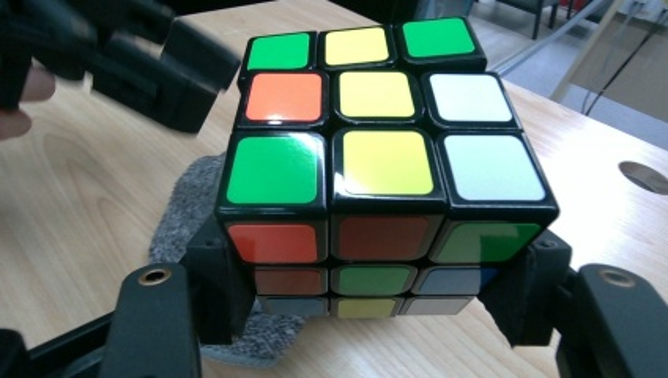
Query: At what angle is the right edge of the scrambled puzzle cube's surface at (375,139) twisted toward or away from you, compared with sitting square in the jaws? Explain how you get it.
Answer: Normal (right, down, forward): x=0.00, y=-0.52, z=-0.86
Line between the fingertips: x=1.00, y=0.01, z=0.01
Result: 0 deg.
